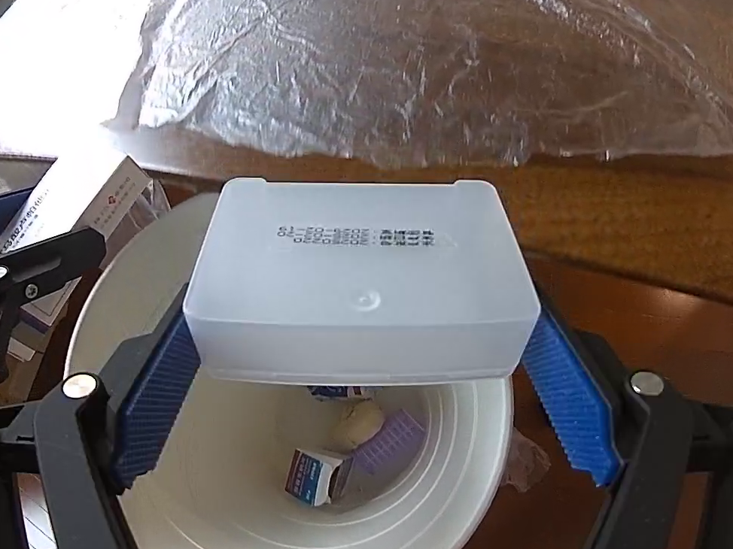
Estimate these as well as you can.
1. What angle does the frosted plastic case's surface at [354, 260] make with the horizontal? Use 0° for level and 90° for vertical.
16°.
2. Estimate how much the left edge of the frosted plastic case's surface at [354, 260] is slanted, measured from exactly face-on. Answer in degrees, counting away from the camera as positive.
1
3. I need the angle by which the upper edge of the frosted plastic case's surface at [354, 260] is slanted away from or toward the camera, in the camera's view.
Away by 37°.
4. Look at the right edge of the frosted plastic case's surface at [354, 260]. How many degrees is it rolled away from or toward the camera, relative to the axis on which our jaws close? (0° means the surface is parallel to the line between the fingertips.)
0°.
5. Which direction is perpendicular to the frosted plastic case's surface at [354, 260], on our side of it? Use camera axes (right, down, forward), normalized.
[0.01, -0.58, -0.81]
